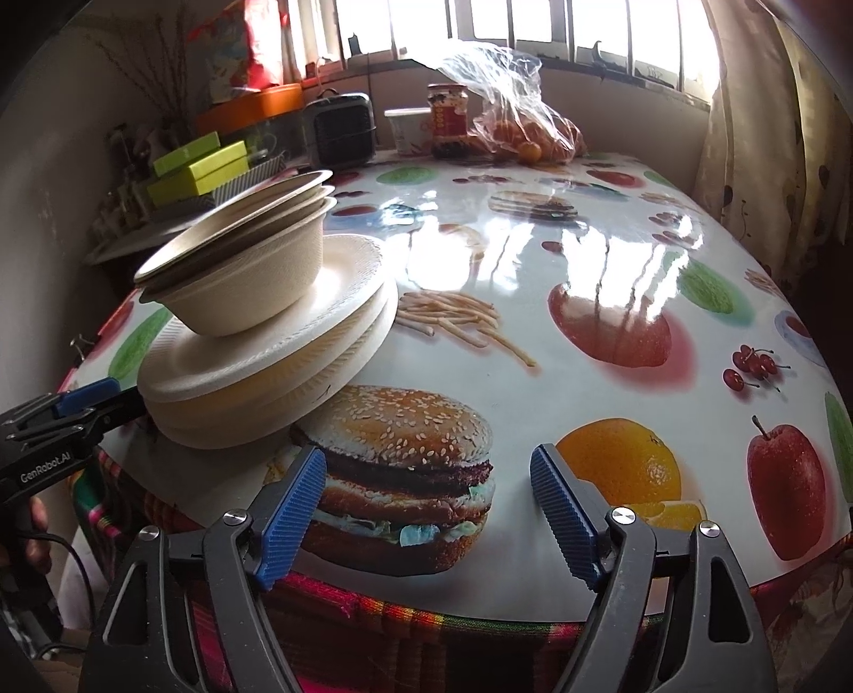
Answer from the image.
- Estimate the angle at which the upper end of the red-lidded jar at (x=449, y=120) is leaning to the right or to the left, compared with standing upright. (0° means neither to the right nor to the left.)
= to the right by 3 degrees
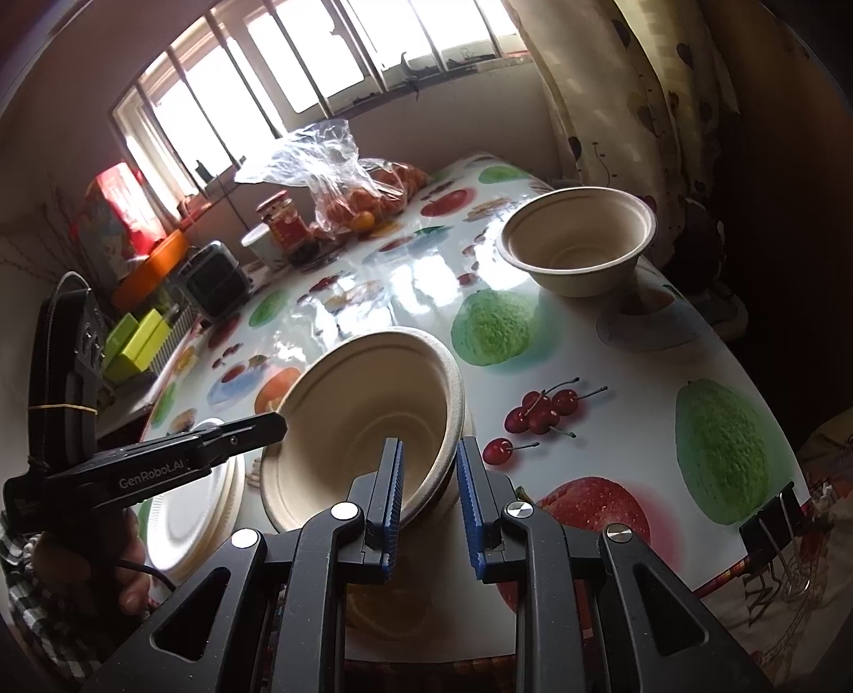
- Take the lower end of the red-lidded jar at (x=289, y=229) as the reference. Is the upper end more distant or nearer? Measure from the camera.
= nearer
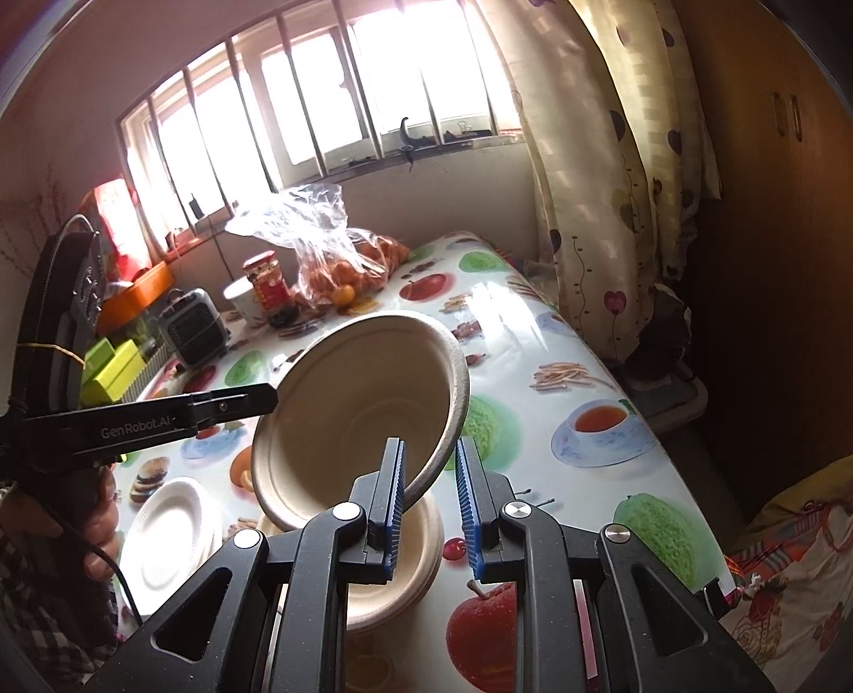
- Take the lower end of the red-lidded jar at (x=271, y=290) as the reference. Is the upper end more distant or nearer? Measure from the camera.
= nearer
